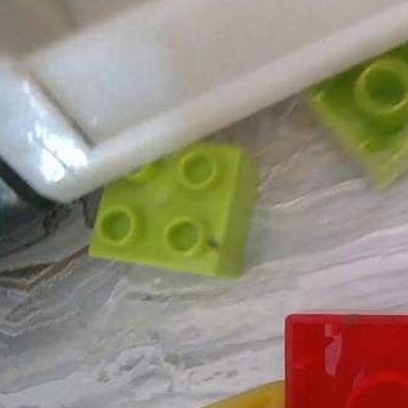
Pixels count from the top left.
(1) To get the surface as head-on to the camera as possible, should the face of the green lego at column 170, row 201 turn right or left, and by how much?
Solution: turn it right by 25 degrees
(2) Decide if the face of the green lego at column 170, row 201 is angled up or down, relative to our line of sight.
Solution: up
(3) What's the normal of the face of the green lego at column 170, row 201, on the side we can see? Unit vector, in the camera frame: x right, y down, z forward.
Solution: [-0.36, -0.17, -0.92]
